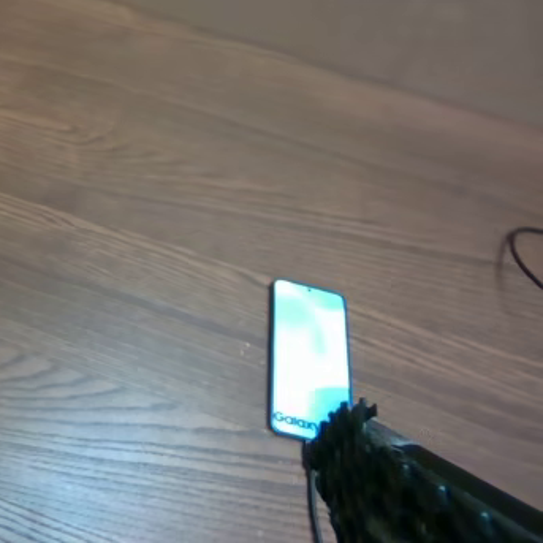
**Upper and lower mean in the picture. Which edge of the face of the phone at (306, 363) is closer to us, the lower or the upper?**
lower

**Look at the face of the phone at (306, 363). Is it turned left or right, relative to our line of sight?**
right

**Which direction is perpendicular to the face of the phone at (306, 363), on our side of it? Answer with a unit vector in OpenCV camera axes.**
x=0.45, y=-0.46, z=-0.77

